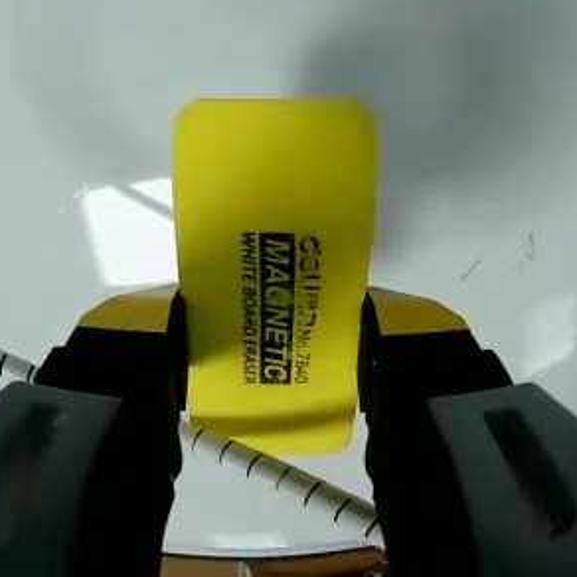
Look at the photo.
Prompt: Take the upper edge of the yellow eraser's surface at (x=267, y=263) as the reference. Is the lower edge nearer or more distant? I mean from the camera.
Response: More distant.

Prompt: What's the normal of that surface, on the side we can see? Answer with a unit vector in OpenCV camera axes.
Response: x=0.03, y=0.39, z=-0.92

